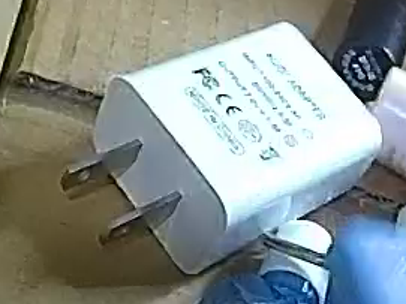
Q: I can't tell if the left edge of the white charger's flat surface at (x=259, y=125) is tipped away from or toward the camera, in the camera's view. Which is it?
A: Toward
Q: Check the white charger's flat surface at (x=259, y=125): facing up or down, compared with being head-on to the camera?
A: Up
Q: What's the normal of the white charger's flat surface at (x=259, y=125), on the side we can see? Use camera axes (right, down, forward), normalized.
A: (0.34, -0.61, -0.72)
